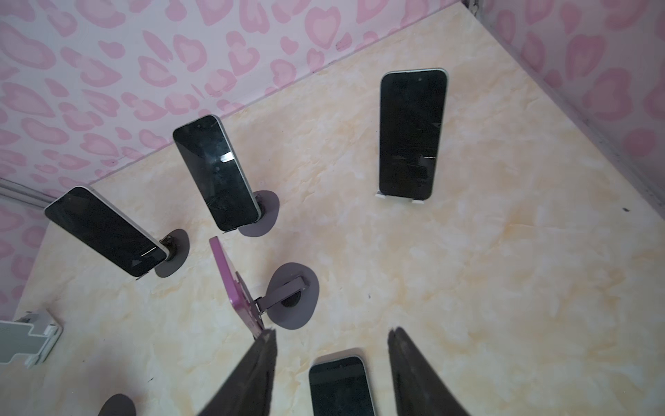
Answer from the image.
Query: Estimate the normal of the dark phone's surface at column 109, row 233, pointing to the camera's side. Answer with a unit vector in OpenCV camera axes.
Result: x=0.22, y=0.44, z=-0.87
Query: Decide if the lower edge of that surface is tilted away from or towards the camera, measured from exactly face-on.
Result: away
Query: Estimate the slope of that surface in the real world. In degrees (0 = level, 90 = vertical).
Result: 59°
